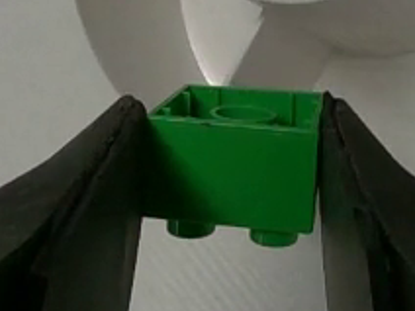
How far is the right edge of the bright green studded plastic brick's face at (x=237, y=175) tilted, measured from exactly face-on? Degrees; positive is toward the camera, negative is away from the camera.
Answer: 6
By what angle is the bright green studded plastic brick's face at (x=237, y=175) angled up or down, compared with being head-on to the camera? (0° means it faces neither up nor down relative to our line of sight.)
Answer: 20° down
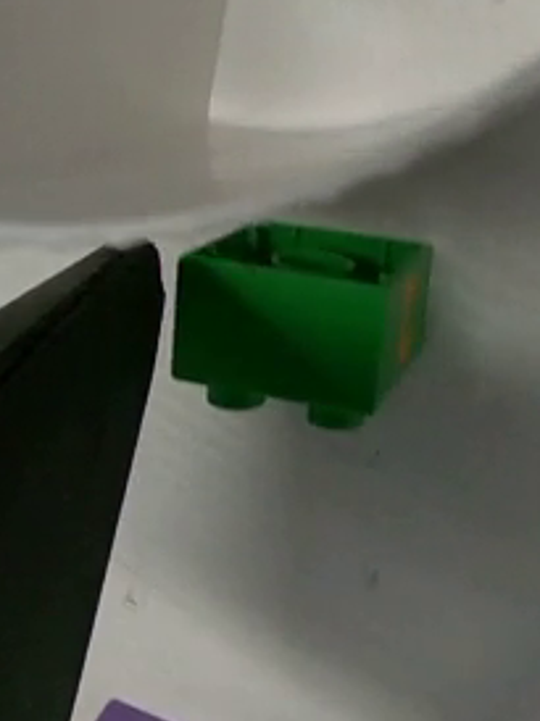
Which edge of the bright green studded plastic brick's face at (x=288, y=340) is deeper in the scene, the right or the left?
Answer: left
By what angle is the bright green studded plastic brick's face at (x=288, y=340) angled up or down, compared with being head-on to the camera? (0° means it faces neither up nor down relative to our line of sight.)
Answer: 14° down
